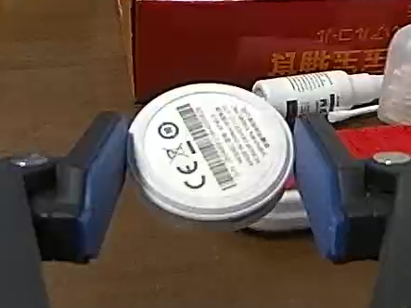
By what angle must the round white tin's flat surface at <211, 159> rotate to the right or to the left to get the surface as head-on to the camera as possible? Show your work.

Normal (right, down, forward): (0.06, -0.68, -0.73)
Result: turn it 5 deg to the left

